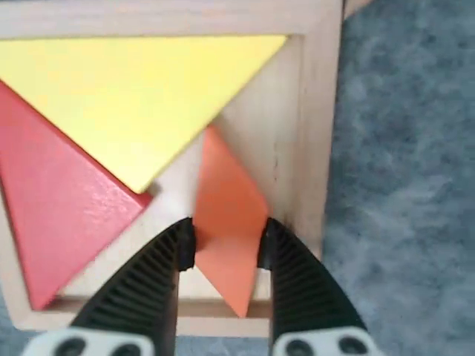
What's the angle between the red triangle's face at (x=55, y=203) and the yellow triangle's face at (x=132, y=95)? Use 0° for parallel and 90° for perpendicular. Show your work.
Normal (right, down, forward): (-0.05, 0.37, -0.93)
Other normal: (-0.04, 0.38, -0.92)
Result: 1°

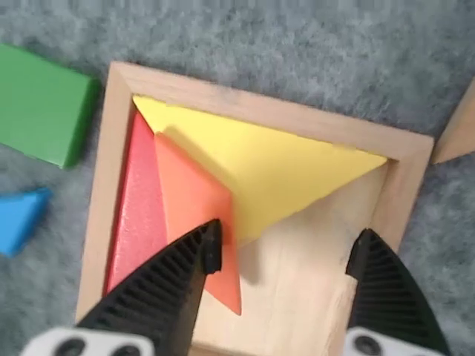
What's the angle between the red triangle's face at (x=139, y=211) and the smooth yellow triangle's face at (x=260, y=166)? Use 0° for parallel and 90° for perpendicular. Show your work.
Normal (right, down, forward): (-0.09, 0.23, -0.97)
Other normal: (-0.04, 0.25, -0.97)
Result: 3°

